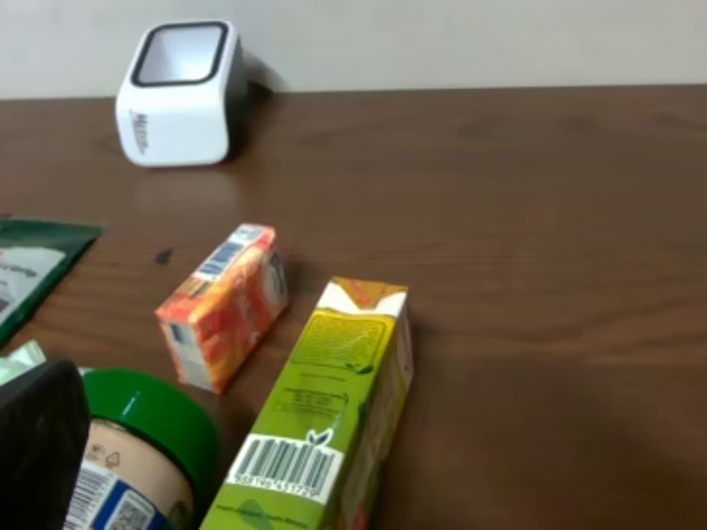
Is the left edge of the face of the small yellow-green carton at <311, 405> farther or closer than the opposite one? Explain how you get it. Normal (right, down, forward): x=-0.09, y=-0.78, z=-0.62
Result: Farther.
